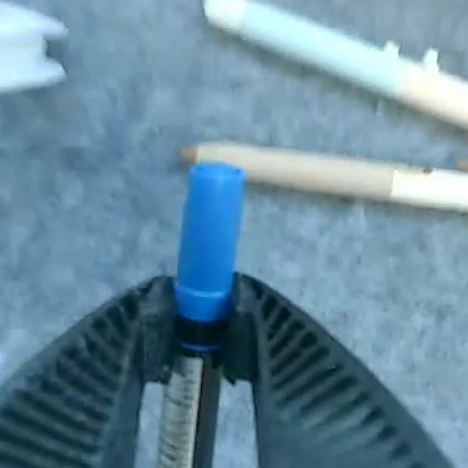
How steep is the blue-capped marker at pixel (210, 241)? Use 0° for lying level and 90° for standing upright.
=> 19 degrees.
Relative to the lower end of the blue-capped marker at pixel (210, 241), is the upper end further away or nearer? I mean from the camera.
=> Nearer.
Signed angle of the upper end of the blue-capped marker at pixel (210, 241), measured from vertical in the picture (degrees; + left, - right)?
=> -8
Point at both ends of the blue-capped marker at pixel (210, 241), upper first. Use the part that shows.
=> (220, 163) and (198, 322)
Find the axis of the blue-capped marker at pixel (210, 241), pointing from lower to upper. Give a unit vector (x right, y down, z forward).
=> [0.14, -0.97, -0.19]
